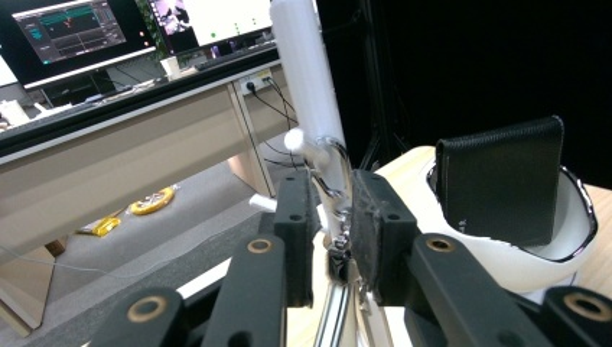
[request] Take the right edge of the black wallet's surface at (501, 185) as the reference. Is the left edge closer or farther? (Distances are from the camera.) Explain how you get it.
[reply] Normal (right, down, forward): [0.11, 0.33, -0.94]
Result: closer
